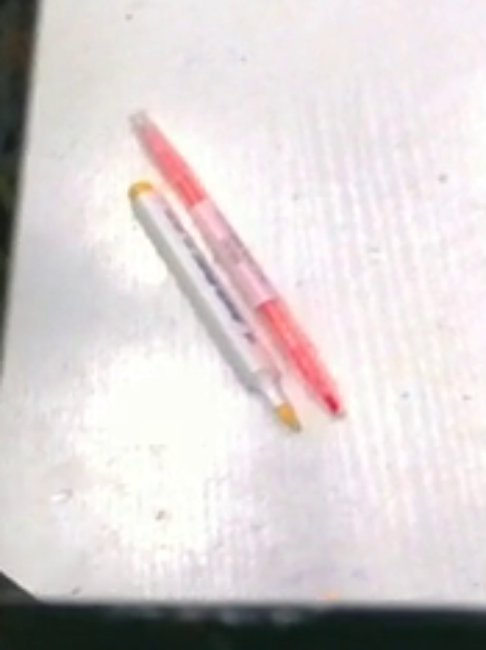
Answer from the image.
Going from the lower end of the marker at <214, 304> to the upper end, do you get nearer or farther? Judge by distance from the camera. Farther.
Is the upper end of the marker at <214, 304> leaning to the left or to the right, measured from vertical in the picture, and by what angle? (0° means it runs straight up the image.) Left by 33 degrees.
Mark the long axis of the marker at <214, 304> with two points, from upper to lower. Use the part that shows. <135, 184> and <296, 430>
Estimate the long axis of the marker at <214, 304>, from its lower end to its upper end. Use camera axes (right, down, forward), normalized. (-0.49, -0.79, 0.37)
